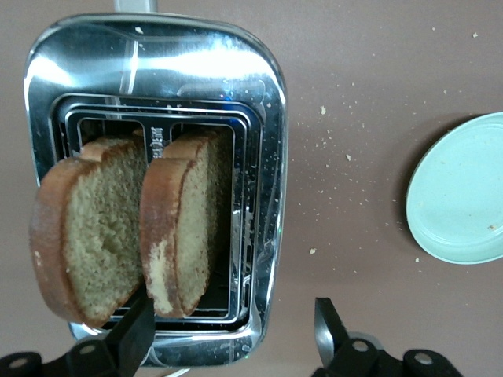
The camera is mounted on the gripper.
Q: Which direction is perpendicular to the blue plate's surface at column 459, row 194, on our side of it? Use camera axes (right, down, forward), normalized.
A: [0.05, 0.33, -0.94]
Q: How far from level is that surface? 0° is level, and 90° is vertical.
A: 1°
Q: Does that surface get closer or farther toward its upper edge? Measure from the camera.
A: closer
